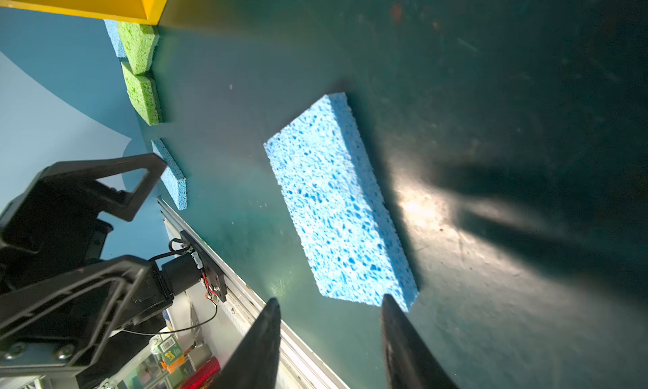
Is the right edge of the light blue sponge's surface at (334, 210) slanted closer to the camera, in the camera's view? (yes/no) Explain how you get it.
Normal (right, down, forward): (-0.68, 0.33, -0.65)
Result: yes
